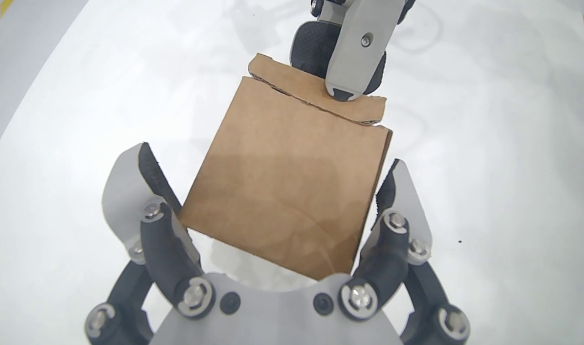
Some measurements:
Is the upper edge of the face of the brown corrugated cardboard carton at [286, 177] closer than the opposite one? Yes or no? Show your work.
Normal (right, down, forward): [0.12, -0.22, -0.97]
Result: No.
